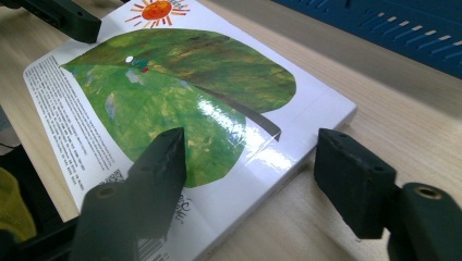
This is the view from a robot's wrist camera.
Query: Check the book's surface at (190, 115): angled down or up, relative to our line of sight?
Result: Up
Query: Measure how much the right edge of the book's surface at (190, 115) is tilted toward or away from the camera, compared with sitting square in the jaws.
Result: Toward the camera by 11°
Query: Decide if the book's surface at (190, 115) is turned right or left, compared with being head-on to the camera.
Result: Left
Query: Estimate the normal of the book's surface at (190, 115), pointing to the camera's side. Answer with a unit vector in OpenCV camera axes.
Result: [-0.18, -0.48, -0.86]
